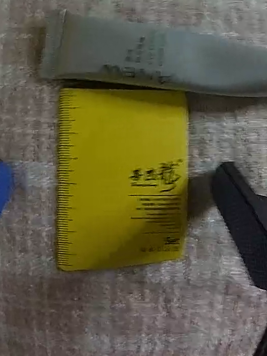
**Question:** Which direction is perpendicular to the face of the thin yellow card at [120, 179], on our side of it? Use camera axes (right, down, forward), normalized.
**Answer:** [0.08, 0.12, -0.99]

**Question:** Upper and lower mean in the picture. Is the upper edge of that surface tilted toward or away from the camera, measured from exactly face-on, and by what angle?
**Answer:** toward the camera by 7 deg

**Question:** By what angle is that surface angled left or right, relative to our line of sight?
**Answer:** right by 2 deg

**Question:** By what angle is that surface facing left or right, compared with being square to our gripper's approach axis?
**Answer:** left by 1 deg

